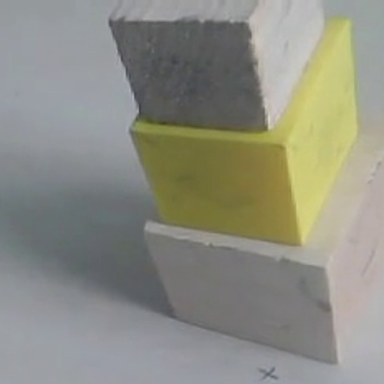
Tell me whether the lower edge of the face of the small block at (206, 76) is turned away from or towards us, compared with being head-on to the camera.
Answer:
away from us
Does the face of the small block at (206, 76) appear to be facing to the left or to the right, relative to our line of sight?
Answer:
to the left
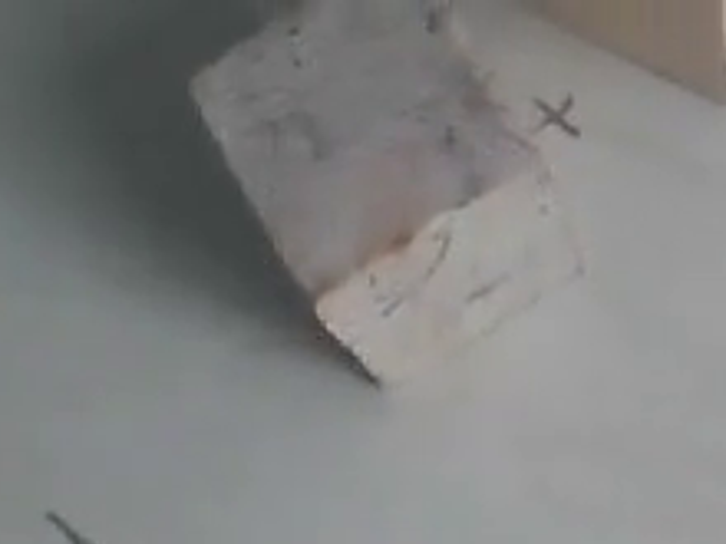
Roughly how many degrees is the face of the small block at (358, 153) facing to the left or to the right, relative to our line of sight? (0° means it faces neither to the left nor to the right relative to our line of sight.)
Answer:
18 deg to the left
